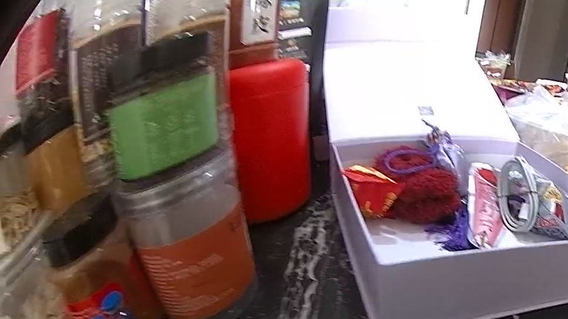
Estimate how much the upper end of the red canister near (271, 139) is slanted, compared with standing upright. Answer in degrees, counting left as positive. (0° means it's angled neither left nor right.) -3
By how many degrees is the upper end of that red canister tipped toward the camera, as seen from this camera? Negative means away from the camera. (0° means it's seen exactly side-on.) 12
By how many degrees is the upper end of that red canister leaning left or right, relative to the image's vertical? Left by 1°.
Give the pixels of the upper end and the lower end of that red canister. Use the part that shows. (273, 60) and (276, 218)
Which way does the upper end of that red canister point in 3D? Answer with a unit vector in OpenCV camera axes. x=-0.07, y=-0.96, z=-0.26
